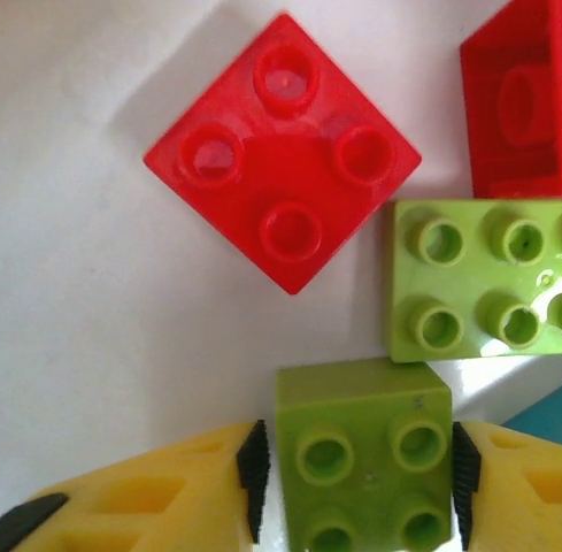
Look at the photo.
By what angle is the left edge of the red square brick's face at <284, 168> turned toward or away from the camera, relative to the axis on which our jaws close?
Toward the camera by 10°.

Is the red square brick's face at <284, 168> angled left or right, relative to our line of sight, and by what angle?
Right by 2°.

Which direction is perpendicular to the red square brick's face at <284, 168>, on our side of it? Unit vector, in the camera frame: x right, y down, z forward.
(0.02, 0.18, -0.98)

